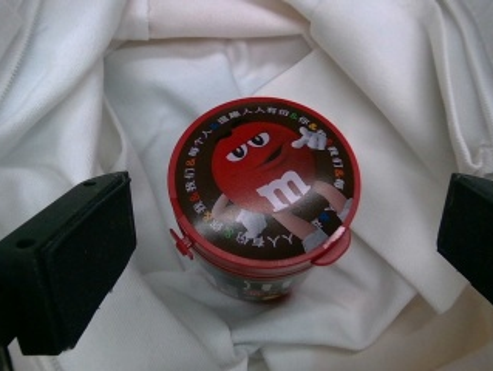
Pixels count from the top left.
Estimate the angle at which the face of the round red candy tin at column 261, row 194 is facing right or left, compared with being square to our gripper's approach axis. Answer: Right by 2°
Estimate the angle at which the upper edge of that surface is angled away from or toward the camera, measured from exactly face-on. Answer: Away from the camera by 23°
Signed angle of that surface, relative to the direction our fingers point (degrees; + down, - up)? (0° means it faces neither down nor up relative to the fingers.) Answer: -42
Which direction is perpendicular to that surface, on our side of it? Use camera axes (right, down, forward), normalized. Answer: (-0.01, -0.42, -0.91)
